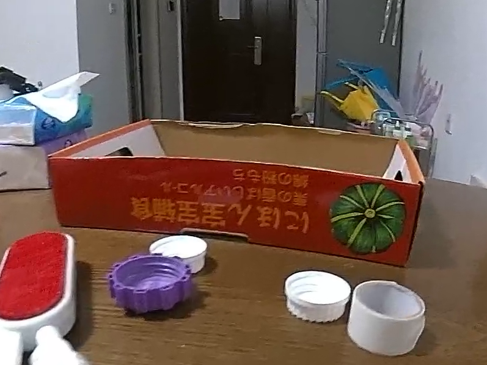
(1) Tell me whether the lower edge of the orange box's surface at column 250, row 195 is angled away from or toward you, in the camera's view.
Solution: away from me
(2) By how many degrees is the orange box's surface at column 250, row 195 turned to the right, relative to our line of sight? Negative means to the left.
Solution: -14
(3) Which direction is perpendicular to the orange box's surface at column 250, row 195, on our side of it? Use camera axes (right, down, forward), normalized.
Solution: x=-0.25, y=0.30, z=-0.92
